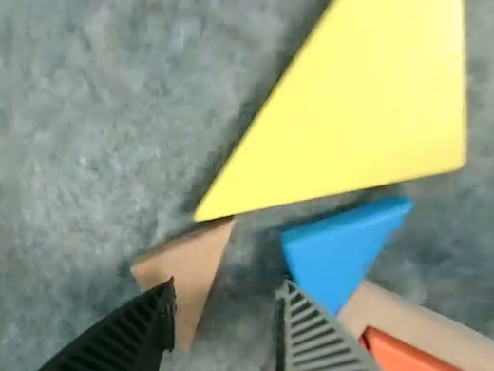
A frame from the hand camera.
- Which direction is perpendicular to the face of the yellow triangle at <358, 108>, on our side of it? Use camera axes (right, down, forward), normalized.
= (0.04, 0.26, -0.97)
